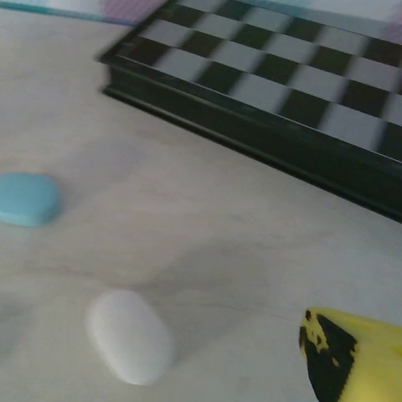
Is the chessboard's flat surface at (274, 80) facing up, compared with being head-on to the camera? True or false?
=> True
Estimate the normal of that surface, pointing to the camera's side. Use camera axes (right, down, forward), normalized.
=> (0.15, -0.54, -0.83)
